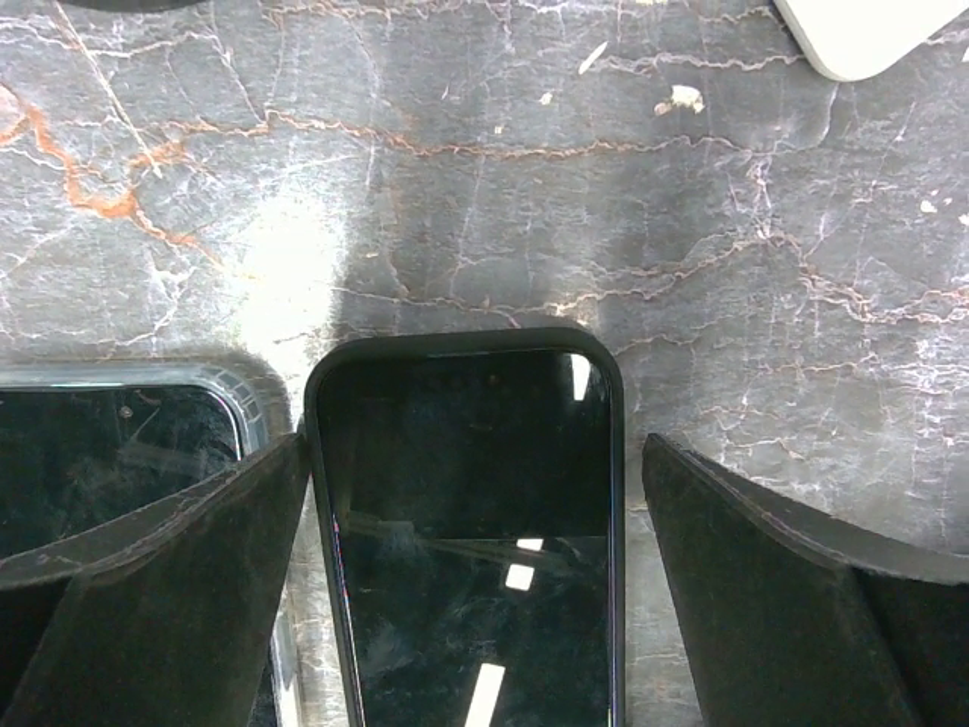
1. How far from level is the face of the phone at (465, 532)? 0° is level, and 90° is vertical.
1 degree
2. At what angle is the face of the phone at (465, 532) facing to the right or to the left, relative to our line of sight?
0 degrees
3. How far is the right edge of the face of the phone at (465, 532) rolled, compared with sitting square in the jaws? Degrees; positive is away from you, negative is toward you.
1
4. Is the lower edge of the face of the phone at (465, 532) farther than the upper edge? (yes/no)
yes
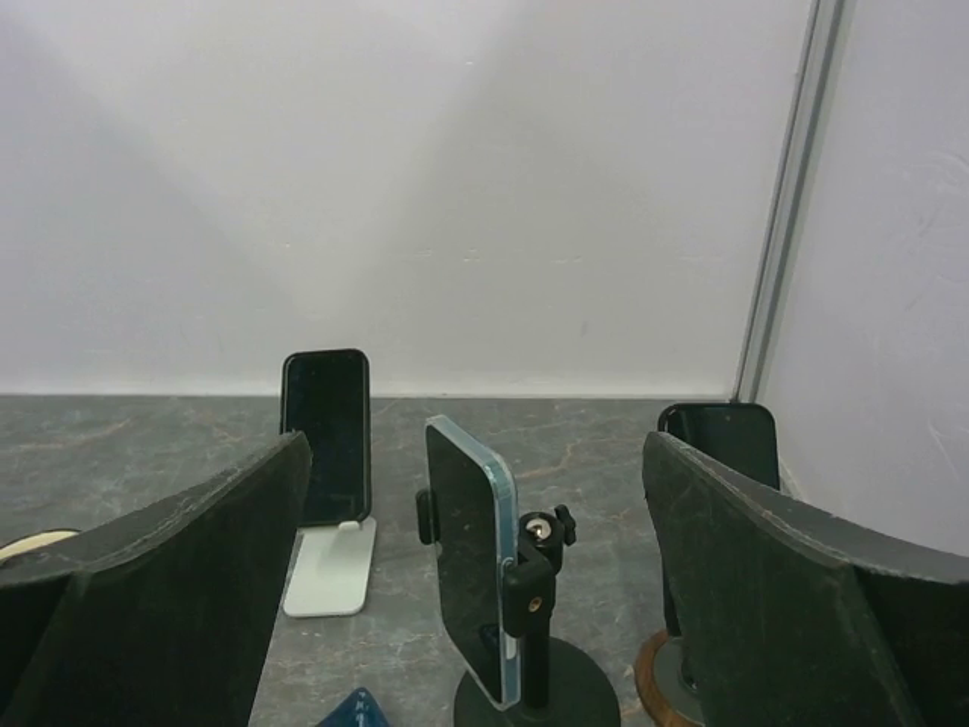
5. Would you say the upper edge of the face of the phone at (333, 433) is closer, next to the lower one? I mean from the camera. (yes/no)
no
